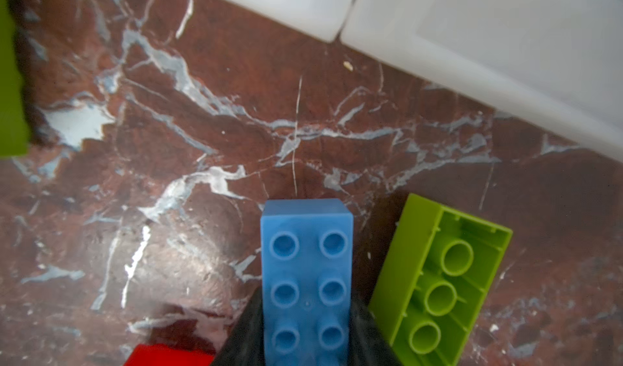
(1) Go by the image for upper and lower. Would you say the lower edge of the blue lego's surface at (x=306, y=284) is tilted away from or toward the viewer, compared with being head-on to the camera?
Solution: away
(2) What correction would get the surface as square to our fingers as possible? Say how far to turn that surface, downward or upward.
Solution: turn it down by 23°
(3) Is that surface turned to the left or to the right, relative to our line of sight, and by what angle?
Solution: right by 4°
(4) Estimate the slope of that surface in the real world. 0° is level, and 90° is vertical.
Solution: 7°
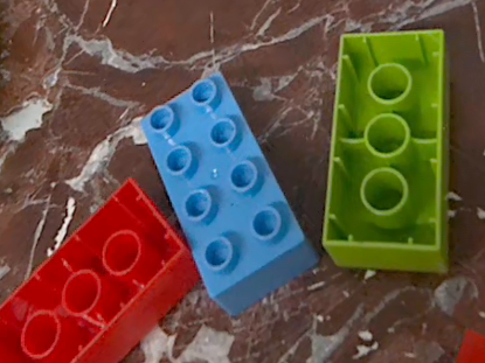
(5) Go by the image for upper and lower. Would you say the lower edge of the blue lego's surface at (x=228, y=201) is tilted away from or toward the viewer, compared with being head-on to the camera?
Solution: toward
